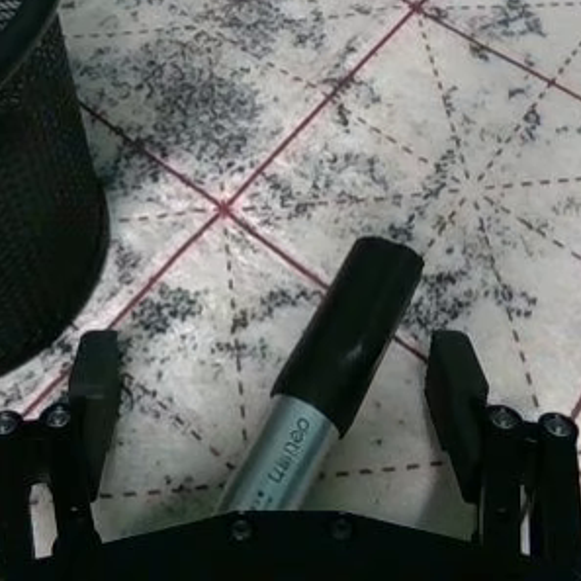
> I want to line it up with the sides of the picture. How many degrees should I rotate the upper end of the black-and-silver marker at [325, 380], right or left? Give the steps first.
Ends: upper [398, 243]; lower [244, 530]
Result: turn it left by 28 degrees
